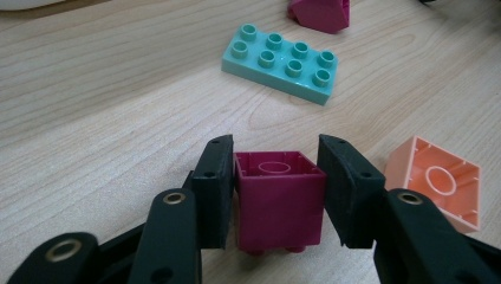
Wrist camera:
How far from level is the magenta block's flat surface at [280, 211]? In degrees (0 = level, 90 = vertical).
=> 39°
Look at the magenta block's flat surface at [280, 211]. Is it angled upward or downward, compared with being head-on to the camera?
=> down
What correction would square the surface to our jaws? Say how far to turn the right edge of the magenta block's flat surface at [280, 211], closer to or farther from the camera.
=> turn it 9° closer to the camera
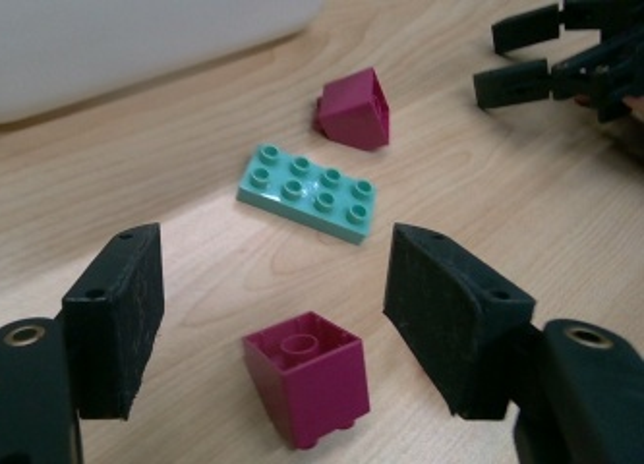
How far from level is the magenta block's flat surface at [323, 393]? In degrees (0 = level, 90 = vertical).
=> 43°
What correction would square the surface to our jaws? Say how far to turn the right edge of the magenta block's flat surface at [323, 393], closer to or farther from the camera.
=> turn it 18° closer to the camera
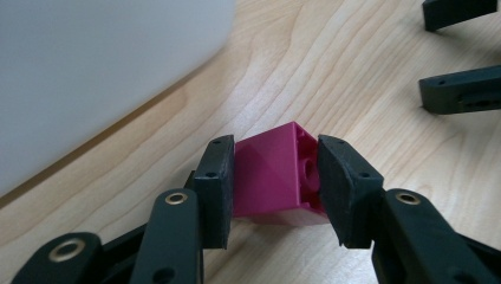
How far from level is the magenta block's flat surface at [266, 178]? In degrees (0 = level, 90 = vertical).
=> 47°
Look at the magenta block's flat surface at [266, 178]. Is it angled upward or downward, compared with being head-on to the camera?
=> up
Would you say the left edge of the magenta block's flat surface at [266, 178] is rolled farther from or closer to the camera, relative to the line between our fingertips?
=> farther
